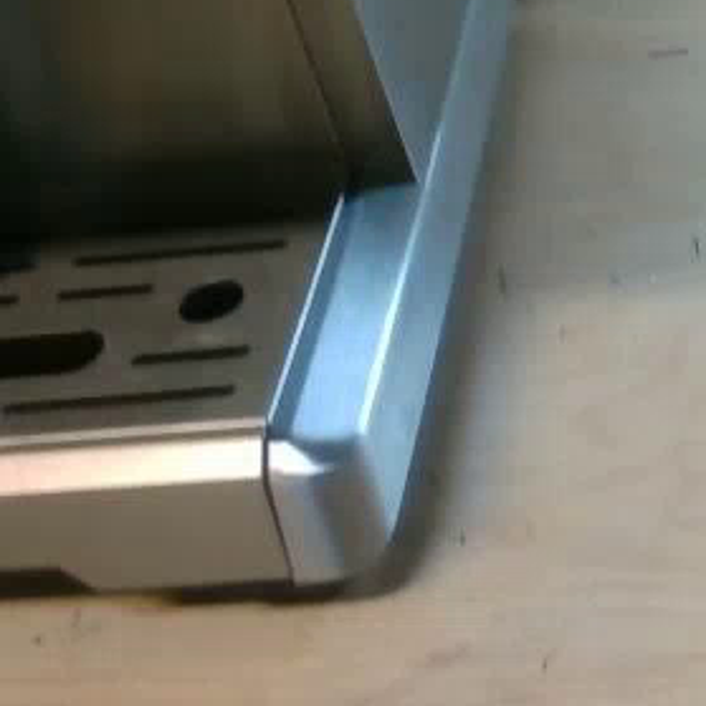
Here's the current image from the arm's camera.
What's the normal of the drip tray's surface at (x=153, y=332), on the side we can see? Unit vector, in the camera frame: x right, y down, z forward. x=-0.30, y=-0.73, z=-0.62
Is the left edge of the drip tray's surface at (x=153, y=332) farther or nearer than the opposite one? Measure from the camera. farther
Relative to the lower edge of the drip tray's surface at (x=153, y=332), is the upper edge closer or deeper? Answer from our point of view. deeper
